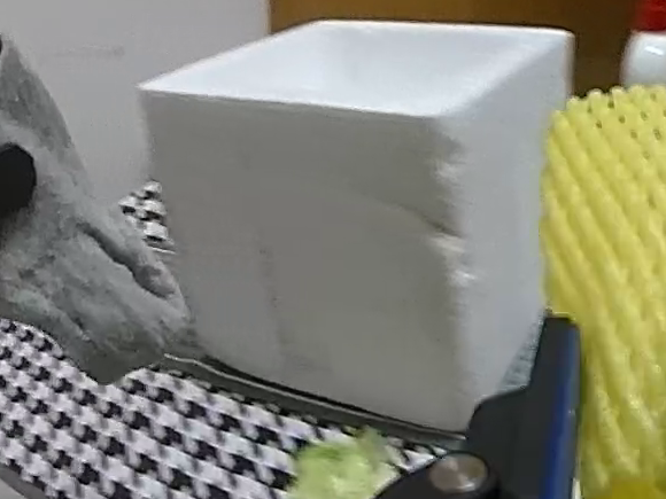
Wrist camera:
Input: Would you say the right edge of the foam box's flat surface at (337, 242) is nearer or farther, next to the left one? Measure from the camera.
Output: Nearer.
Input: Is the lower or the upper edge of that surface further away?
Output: The lower edge.
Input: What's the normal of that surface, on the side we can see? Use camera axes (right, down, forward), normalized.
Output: (-0.53, 0.46, -0.72)
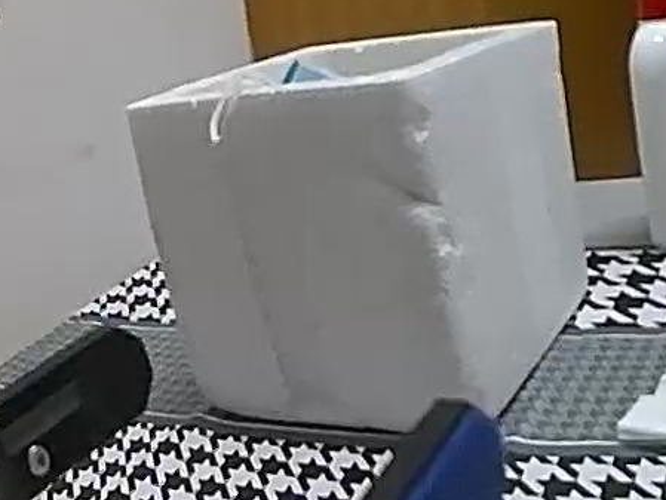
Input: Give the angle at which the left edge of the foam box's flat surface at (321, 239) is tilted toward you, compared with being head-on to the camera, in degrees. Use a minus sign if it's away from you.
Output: -35
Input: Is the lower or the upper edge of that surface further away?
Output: The lower edge.
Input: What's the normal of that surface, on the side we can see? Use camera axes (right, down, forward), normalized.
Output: (-0.52, 0.36, -0.77)
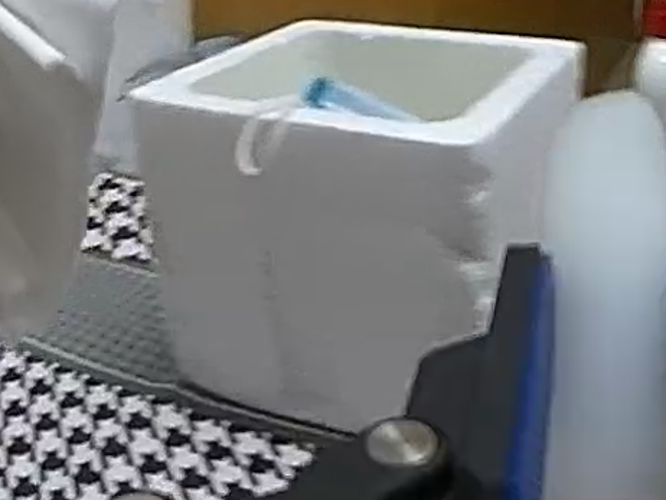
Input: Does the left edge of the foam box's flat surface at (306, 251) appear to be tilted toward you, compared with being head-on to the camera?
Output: No.
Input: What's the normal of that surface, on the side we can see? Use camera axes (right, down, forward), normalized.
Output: (-0.46, 0.44, -0.77)
